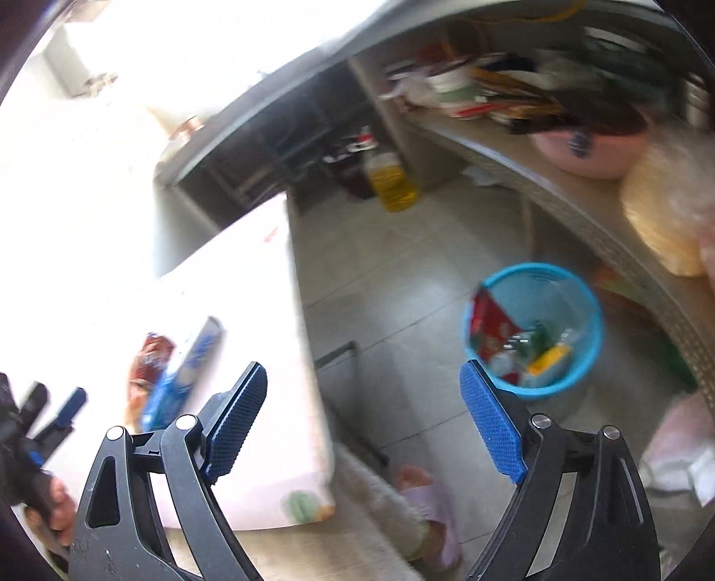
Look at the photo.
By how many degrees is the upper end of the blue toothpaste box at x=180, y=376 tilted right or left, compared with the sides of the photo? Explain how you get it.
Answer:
Ends: upper x=217, y=320; lower x=148, y=434
Result: 31 degrees right
